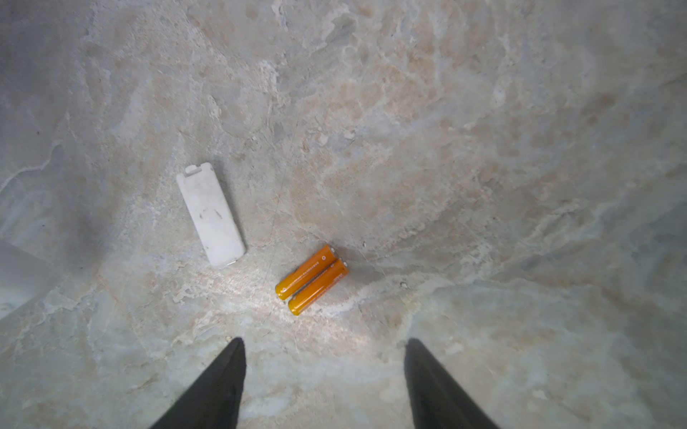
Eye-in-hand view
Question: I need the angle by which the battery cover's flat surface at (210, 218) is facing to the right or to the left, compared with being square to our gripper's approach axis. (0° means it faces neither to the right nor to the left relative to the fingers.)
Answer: To the left by 4°

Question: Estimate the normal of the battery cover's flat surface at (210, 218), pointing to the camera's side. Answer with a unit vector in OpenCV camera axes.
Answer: [0.02, 0.14, -0.99]

